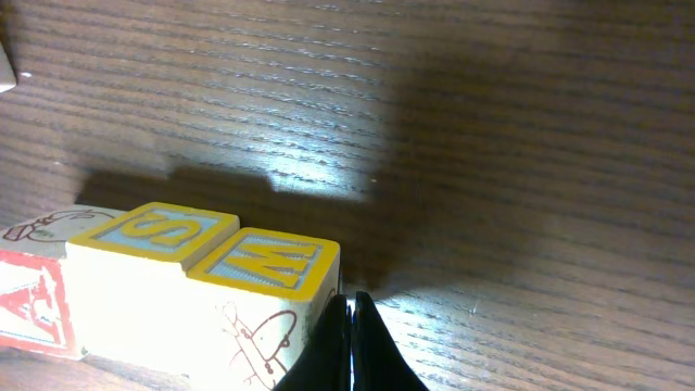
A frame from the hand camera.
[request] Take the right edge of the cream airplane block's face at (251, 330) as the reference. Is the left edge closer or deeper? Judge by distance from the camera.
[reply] Deeper
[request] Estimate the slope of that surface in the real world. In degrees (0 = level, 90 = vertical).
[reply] 1°
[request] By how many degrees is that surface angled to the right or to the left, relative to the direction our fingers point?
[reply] 11° to the left
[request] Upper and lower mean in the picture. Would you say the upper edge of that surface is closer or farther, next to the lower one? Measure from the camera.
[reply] Closer
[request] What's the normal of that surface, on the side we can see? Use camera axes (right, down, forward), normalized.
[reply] (-0.19, 0.28, -0.94)
